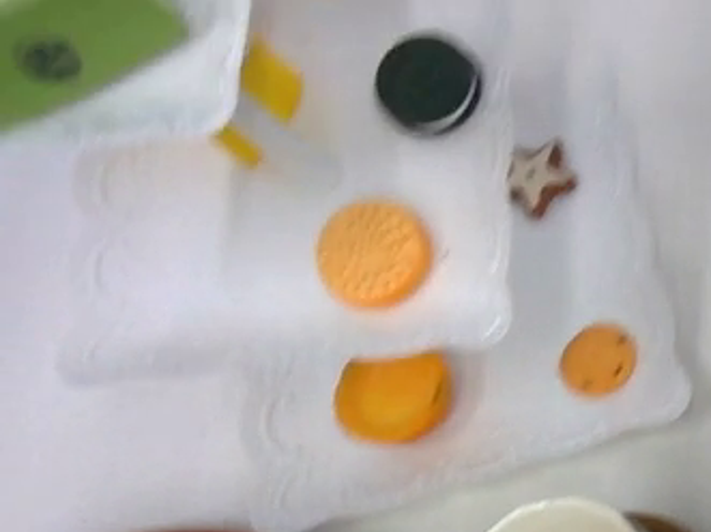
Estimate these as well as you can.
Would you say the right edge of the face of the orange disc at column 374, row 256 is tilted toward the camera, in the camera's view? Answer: yes
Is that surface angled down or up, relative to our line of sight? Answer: up
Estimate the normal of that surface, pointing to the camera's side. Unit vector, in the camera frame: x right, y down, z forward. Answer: [-0.51, -0.38, -0.77]
